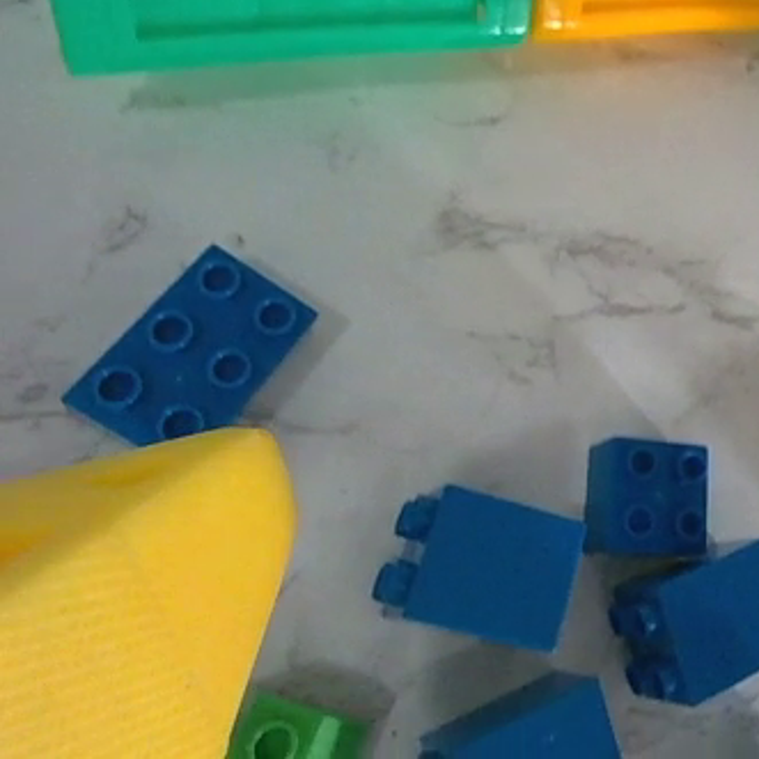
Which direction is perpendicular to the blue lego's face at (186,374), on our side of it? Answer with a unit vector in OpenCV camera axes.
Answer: x=0.18, y=-0.19, z=-0.96
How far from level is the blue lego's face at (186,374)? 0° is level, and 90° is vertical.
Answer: 1 deg
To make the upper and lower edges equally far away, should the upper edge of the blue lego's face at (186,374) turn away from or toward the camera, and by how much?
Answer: turn it 12 deg toward the camera
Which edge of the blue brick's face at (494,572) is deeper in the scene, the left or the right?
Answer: right
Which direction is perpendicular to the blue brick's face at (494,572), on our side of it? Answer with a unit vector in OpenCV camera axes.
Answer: x=0.15, y=-0.20, z=-0.97
